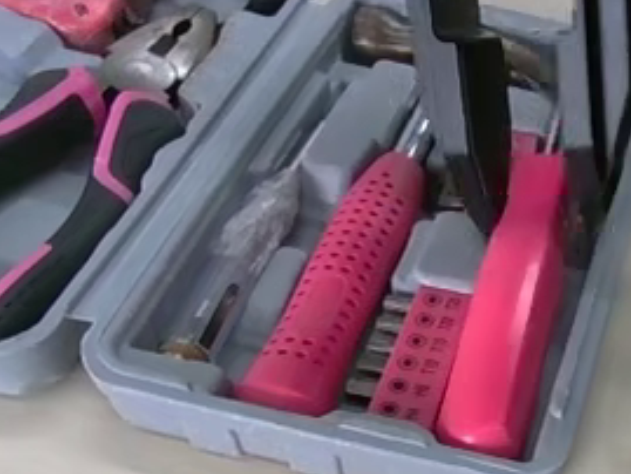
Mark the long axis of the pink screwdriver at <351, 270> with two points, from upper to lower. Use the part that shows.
<431, 117> and <275, 416>
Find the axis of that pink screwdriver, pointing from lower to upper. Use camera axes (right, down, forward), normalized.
(0.36, -0.60, 0.71)
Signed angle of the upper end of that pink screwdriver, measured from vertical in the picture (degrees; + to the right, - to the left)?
28
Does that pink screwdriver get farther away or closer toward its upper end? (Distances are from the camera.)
Farther away
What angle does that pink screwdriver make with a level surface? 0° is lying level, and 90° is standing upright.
1 degree
